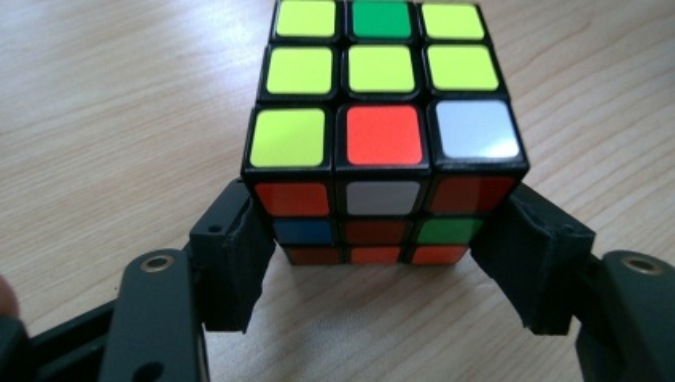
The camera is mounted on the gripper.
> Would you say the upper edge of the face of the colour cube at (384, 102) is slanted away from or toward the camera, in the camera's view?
away from the camera
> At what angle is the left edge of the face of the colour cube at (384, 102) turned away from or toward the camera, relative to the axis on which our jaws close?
away from the camera by 3 degrees
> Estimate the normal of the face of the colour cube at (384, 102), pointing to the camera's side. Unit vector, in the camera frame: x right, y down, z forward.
x=-0.04, y=-0.45, z=-0.89
